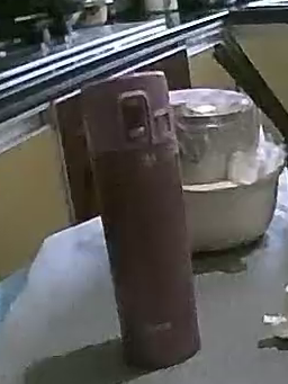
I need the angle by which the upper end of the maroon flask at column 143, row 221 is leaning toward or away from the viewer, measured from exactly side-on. Toward the viewer by 22°
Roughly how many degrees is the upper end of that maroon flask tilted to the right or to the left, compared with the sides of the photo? To the left by 8°
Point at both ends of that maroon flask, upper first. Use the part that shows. column 122, row 76 and column 162, row 367
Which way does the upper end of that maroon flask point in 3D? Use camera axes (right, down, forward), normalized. x=-0.13, y=-0.94, z=-0.32
